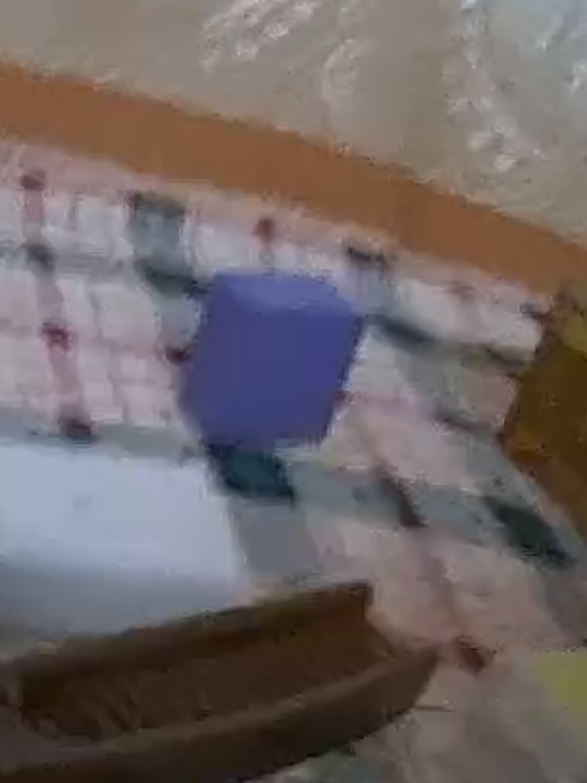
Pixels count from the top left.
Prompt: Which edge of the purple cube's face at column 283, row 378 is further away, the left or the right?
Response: The right edge

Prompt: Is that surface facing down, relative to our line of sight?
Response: Yes

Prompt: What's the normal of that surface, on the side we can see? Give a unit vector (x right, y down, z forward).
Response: (0.55, 0.48, -0.68)

